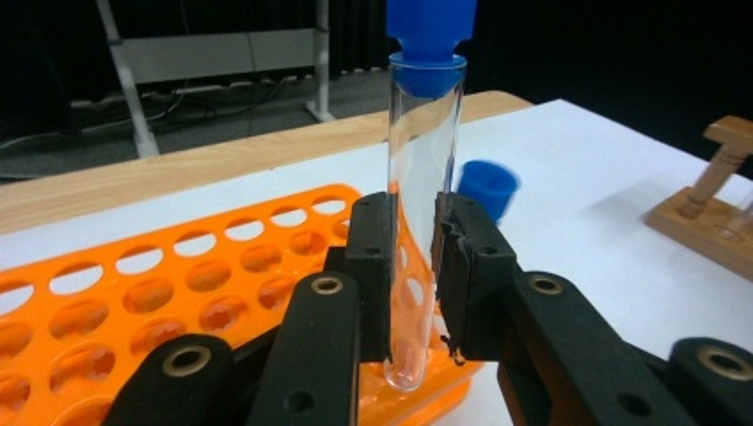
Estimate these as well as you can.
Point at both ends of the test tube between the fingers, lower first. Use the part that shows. (405,391) and (426,54)
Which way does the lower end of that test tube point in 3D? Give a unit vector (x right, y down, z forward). (0.00, 0.84, 0.54)
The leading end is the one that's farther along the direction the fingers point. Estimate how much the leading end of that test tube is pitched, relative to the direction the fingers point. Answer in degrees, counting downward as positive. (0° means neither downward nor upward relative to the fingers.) 75
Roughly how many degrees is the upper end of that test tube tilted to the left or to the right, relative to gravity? 6 degrees to the left
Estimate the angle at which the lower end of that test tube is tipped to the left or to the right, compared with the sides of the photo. 4 degrees to the left
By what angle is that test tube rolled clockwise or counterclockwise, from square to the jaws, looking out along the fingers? 0 degrees
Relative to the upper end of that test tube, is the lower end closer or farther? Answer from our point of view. farther
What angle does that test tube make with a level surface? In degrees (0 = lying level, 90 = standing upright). 82 degrees
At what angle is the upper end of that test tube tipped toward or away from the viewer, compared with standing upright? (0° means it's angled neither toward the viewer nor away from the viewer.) 4 degrees away from the viewer
